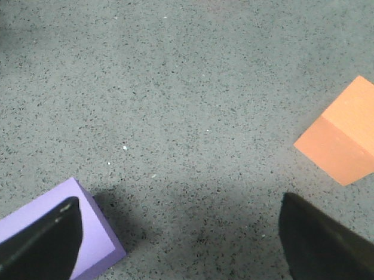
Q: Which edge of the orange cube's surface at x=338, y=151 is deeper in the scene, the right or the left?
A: The left edge
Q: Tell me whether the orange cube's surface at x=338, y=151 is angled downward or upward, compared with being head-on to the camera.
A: Downward
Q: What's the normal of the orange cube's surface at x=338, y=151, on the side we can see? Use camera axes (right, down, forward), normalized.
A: (-0.71, 0.62, -0.33)
